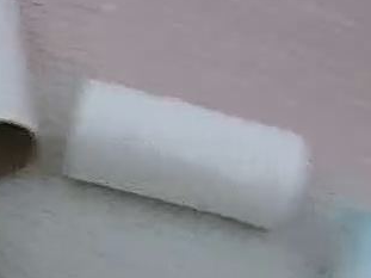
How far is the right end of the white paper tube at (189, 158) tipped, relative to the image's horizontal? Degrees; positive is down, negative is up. 16
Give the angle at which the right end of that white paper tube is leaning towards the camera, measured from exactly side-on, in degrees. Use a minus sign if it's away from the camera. -7
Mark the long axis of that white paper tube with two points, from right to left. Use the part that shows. (306, 192) and (71, 126)
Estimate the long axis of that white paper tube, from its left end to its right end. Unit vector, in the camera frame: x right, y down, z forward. (0.96, 0.26, 0.10)
